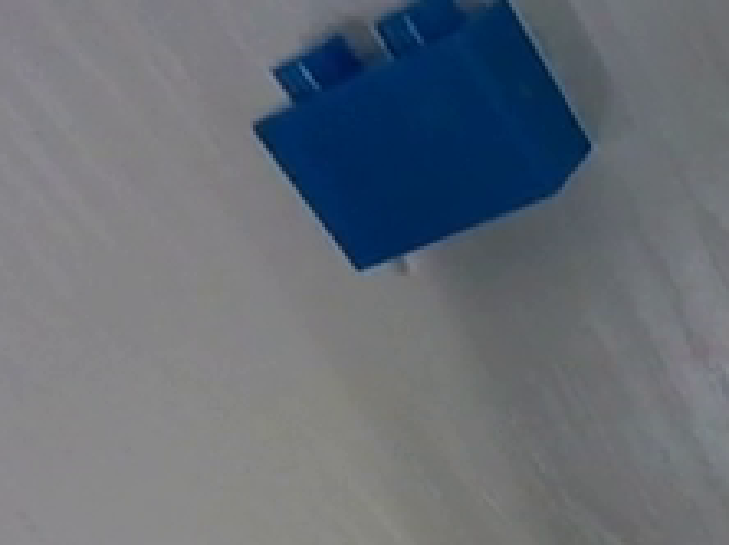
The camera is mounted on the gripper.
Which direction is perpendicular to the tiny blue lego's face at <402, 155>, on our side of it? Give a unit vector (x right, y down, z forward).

(-0.30, 0.38, -0.88)

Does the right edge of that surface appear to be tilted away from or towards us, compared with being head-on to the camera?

towards

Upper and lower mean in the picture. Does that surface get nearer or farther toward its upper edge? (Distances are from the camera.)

nearer

